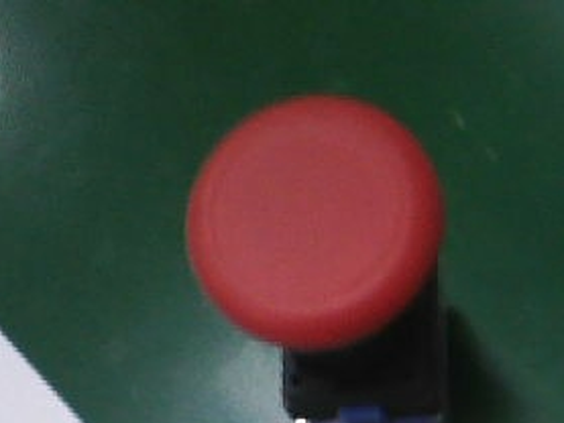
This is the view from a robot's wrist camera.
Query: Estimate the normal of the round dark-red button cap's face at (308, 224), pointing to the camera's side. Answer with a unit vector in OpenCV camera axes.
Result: x=-0.23, y=-0.41, z=-0.88
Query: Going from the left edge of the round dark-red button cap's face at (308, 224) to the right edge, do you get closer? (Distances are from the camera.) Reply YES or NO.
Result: YES
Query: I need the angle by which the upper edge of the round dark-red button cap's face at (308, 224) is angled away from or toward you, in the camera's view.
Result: away by 24 degrees
